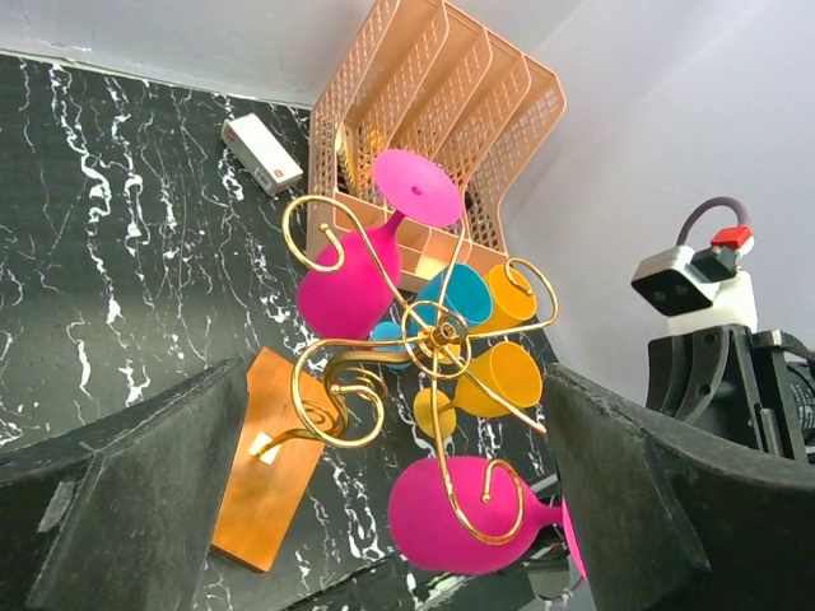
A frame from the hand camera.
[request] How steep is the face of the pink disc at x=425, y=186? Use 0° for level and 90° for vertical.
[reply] 6°
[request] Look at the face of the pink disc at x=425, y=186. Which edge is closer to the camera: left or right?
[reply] the left edge
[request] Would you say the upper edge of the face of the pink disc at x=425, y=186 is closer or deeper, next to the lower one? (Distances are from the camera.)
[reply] deeper
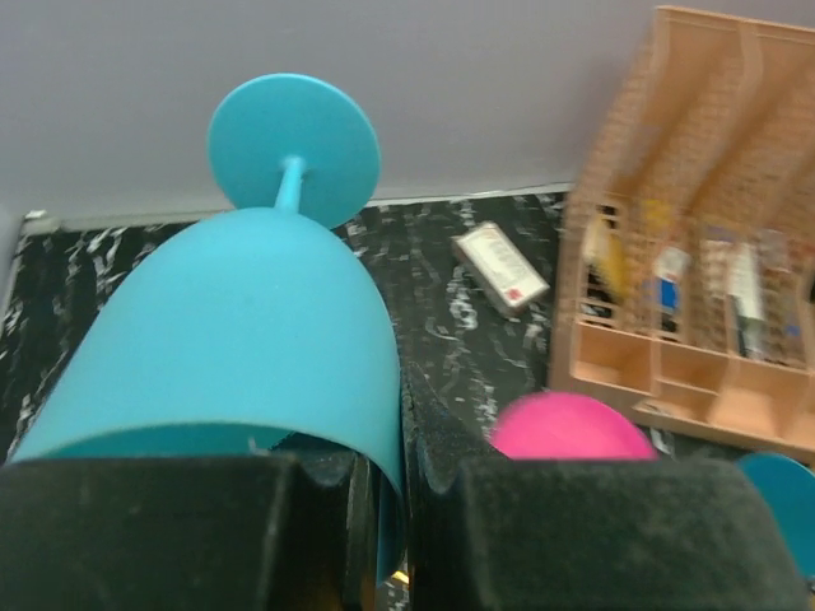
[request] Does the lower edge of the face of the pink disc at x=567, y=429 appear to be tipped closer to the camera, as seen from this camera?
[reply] yes
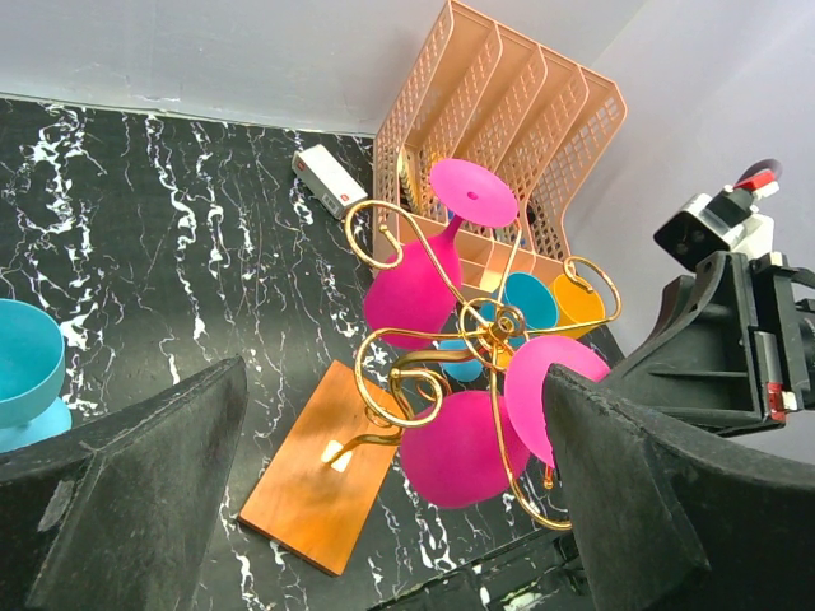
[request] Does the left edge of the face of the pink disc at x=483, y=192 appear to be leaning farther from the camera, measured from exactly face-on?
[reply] no
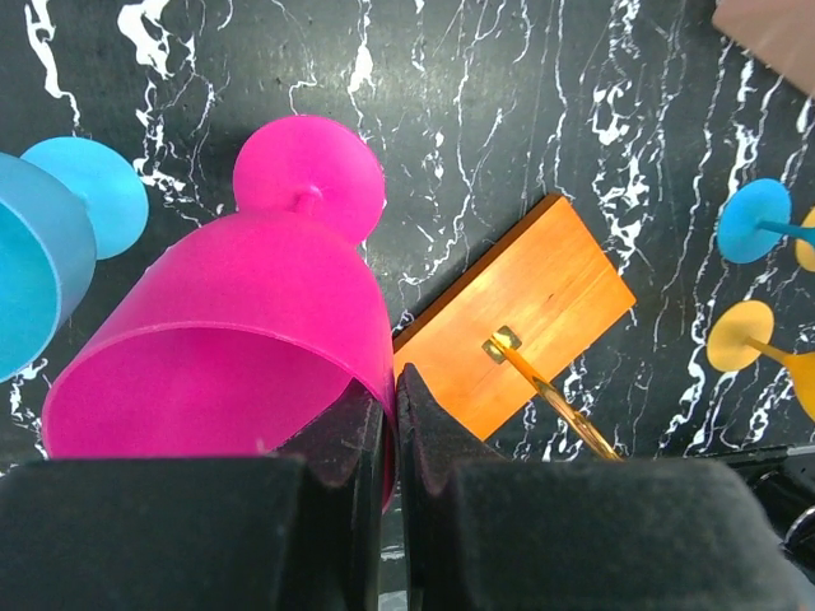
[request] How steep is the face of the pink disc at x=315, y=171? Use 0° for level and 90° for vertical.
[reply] 11°
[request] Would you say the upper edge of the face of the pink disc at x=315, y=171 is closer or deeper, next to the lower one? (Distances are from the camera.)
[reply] closer
